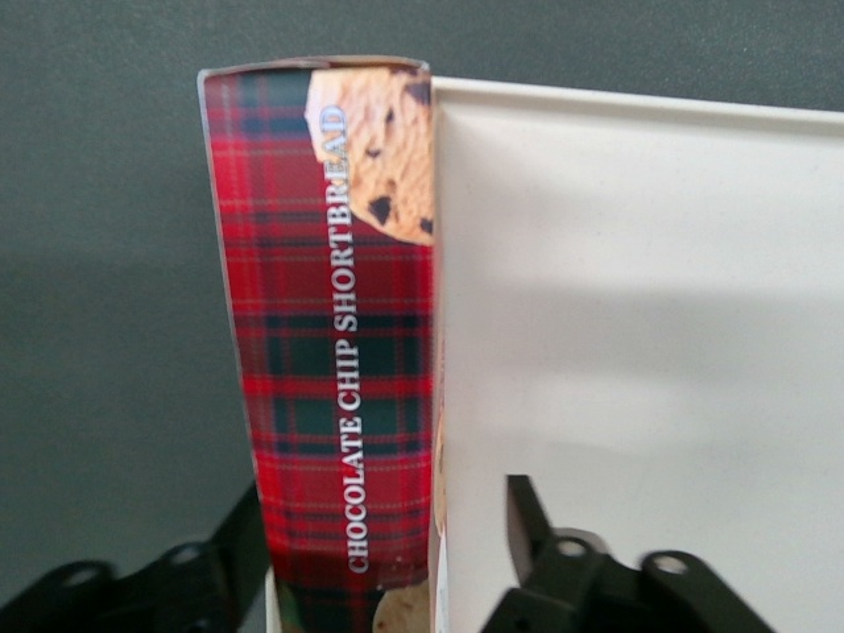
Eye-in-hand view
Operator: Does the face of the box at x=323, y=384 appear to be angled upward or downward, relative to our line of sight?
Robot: Downward
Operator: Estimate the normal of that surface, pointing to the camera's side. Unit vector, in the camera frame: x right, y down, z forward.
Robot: [-0.04, 0.23, -0.97]
